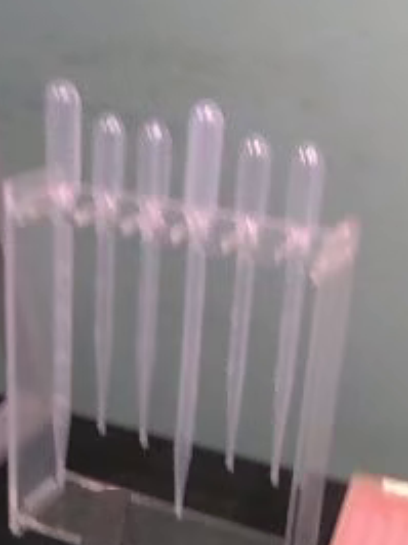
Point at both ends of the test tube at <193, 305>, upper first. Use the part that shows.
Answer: <207, 101> and <180, 515>
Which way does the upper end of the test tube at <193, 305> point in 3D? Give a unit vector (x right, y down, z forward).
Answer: [0.06, -0.89, -0.45]
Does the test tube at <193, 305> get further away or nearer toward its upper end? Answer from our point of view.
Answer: Nearer.
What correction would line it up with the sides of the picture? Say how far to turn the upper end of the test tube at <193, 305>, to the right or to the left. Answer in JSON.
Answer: {"turn": "left", "degrees": 4}
